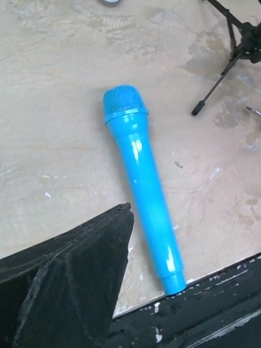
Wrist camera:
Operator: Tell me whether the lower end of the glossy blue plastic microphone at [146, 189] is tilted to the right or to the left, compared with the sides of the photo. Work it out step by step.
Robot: Ends: lower [176, 293]; upper [118, 86]
Result: Right
